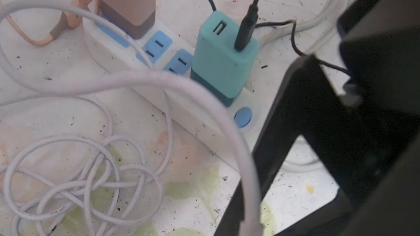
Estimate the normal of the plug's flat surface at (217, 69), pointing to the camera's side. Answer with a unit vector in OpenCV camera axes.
x=-0.51, y=0.63, z=-0.58
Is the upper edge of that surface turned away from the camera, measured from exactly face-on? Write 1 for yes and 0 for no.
0
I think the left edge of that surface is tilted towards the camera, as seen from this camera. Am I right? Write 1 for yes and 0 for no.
0
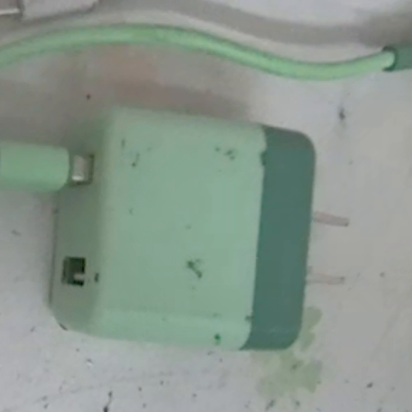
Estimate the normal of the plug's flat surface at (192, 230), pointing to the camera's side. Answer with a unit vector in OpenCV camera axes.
x=0.45, y=-0.01, z=-0.89
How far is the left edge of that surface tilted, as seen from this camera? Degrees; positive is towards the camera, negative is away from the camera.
26
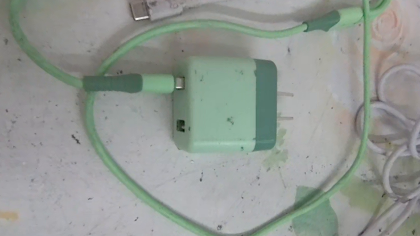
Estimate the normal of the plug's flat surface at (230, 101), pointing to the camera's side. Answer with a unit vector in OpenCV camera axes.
x=0.34, y=0.04, z=-0.94
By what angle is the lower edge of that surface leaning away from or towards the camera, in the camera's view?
0°
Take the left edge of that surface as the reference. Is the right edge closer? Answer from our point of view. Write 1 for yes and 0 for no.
0
